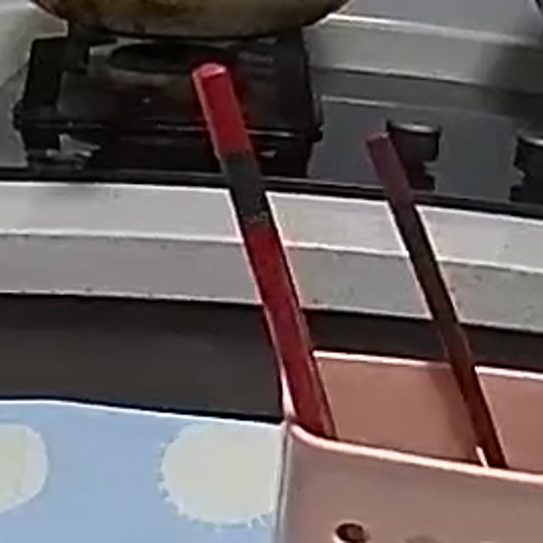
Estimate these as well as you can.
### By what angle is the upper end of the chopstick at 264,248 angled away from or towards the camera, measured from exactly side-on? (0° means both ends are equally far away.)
towards by 24°

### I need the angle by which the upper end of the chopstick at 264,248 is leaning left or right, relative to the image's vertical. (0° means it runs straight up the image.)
left by 17°

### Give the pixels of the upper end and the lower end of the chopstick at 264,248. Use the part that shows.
205,61 and 318,438

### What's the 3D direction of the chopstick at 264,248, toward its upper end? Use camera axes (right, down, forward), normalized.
(-0.25, -0.88, -0.41)

